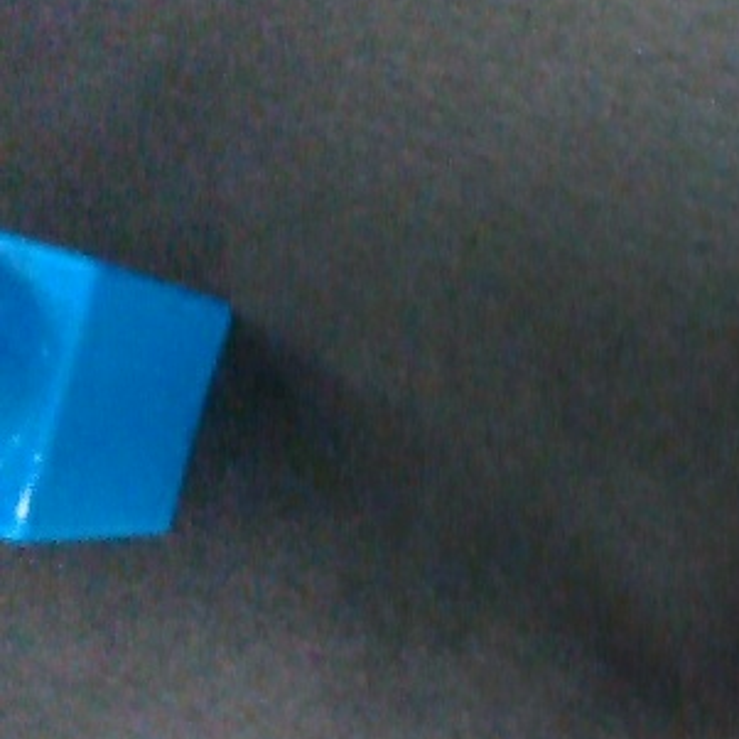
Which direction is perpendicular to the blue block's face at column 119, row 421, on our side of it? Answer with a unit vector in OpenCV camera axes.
x=0.92, y=0.24, z=-0.31
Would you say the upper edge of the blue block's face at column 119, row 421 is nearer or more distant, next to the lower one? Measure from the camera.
Nearer.
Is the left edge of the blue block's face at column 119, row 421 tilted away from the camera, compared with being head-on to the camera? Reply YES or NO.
NO
